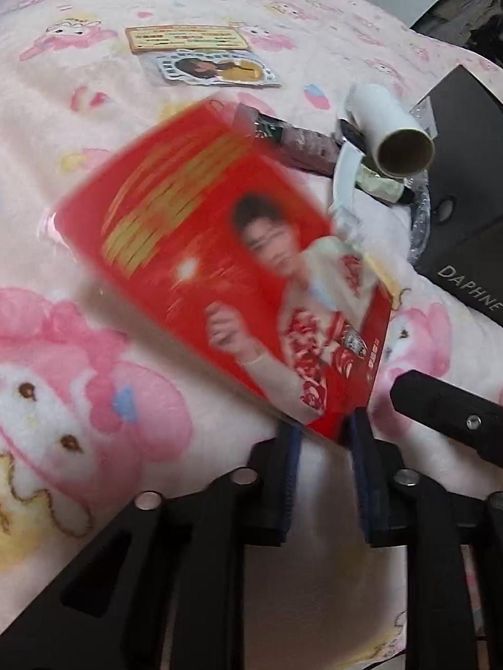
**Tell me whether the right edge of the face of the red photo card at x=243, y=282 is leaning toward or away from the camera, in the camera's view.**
Away

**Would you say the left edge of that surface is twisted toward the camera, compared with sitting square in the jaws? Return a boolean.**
True

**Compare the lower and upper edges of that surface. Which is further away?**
Upper

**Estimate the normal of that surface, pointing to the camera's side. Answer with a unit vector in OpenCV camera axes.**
(0.54, -0.14, -0.83)

